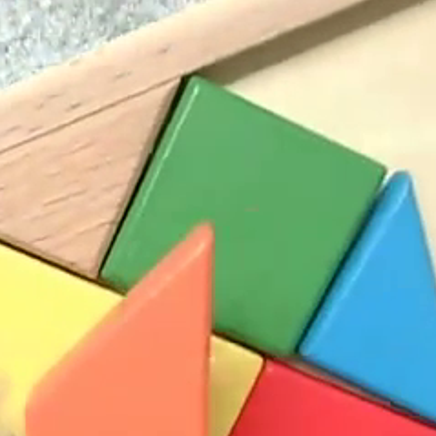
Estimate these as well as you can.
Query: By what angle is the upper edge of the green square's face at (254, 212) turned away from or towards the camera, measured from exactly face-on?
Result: 0 degrees
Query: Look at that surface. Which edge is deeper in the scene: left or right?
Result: right
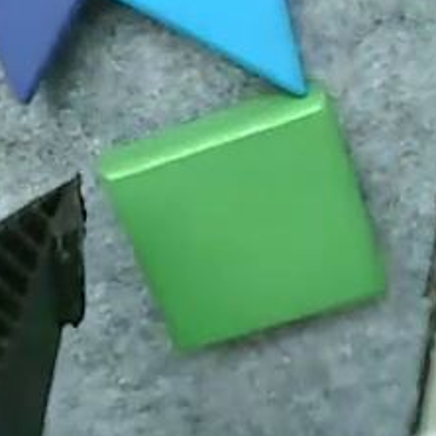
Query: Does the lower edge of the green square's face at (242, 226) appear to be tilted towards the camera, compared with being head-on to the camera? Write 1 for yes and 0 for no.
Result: 0
